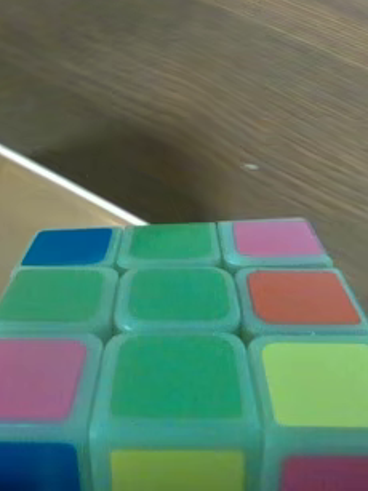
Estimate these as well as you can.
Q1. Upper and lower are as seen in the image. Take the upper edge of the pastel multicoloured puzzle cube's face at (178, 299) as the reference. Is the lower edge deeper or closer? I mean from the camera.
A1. closer

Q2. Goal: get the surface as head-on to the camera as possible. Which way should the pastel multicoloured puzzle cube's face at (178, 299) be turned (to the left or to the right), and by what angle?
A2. turn it 4 degrees right

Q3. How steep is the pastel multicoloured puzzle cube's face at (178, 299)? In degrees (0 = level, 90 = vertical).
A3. 54 degrees

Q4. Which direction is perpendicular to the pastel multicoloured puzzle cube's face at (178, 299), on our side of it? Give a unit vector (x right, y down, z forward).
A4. x=-0.04, y=-0.87, z=-0.50

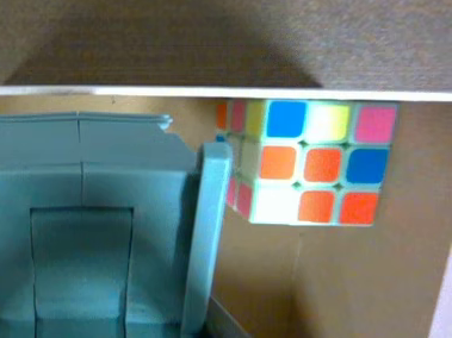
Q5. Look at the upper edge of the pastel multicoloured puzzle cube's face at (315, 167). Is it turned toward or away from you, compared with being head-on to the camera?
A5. toward

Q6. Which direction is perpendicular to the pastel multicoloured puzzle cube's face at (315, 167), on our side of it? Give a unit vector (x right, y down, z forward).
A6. x=0.29, y=0.26, z=-0.92

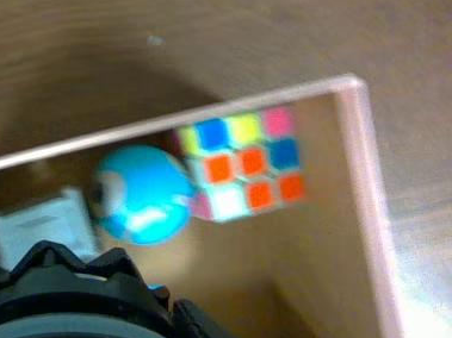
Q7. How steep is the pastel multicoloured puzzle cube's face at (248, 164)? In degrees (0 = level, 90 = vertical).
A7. 1 degree

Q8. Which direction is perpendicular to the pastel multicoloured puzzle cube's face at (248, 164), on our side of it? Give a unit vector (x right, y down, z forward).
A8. x=0.46, y=0.01, z=-0.89

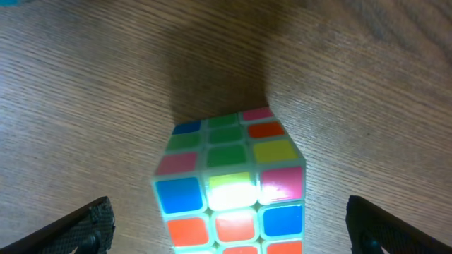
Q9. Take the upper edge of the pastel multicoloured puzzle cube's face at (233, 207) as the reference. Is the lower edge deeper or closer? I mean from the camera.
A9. deeper

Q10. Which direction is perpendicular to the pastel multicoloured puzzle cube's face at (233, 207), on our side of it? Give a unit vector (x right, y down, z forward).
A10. x=0.02, y=0.38, z=-0.93

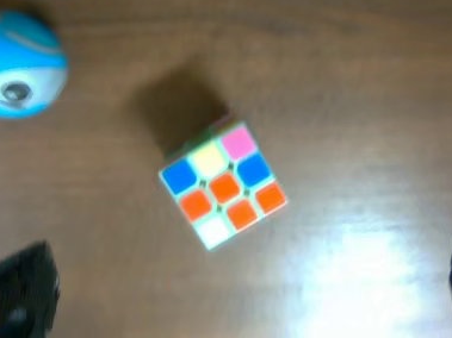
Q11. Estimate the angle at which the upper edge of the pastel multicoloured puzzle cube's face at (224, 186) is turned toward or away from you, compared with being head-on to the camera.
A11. 18 degrees toward

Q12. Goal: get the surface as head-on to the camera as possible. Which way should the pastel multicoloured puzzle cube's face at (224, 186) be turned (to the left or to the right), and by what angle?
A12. turn it 5 degrees left

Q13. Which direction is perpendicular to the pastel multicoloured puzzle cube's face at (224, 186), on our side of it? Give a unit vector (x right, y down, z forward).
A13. x=0.08, y=0.27, z=-0.96

